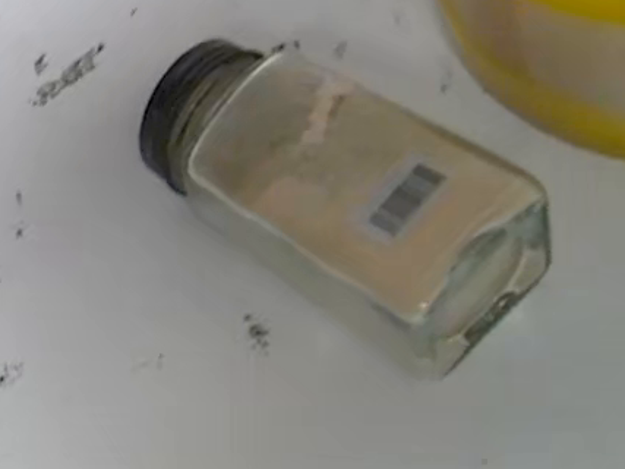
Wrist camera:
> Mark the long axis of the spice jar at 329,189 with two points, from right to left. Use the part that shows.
519,306 and 157,83
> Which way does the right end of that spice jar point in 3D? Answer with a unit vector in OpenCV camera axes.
x=0.73, y=0.51, z=-0.45
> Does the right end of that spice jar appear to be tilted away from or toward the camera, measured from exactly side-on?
toward
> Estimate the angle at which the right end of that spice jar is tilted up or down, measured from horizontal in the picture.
32° down
